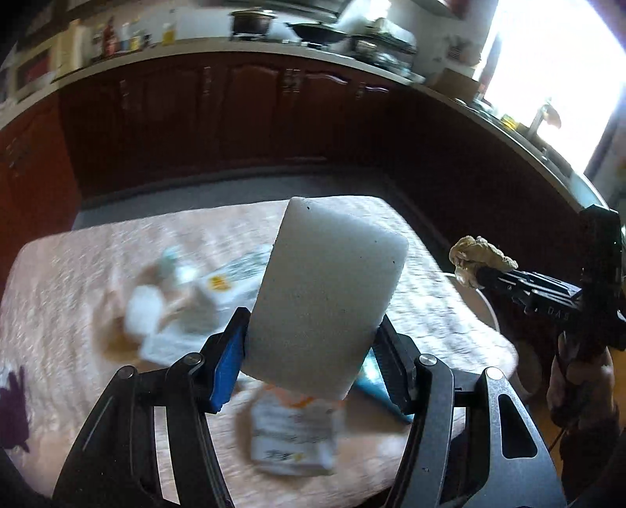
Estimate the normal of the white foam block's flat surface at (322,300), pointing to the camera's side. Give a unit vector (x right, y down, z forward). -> (-0.03, 0.04, -1.00)
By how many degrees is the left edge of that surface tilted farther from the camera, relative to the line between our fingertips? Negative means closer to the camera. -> 3
